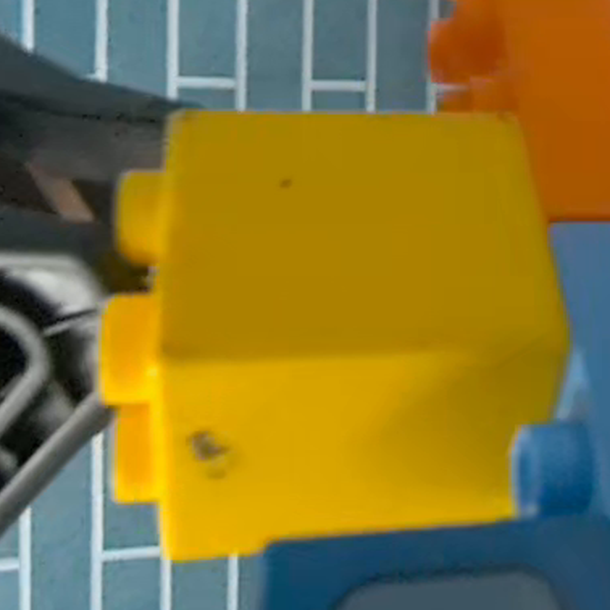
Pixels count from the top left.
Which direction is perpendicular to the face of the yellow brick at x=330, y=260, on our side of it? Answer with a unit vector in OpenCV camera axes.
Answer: [0.00, -0.61, -0.79]
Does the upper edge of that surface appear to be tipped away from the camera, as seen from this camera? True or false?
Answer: true
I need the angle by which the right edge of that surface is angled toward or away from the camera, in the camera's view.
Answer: 1° away from the camera
